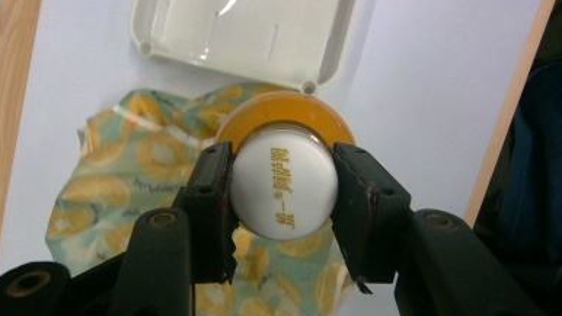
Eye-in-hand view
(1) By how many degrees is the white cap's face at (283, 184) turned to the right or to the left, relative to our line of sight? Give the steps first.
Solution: Normal (right, down, forward): x=0.01, y=0.17, z=-0.99
Result: Right by 1 degree.
